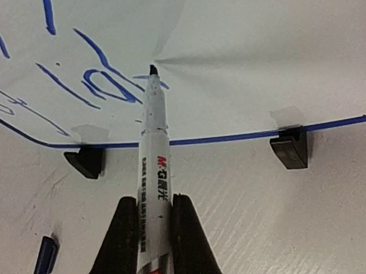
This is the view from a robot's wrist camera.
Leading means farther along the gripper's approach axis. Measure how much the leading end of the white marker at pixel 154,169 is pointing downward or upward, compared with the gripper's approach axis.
Up by 7 degrees

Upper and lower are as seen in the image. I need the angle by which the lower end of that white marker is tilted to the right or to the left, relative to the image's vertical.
0 degrees

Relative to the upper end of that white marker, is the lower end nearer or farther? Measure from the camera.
Nearer

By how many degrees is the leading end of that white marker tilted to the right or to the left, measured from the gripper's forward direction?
0 degrees

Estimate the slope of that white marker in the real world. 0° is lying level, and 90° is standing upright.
25 degrees

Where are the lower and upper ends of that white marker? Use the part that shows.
154,273 and 154,65

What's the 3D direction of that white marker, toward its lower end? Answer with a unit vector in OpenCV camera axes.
x=0.06, y=0.77, z=-0.64

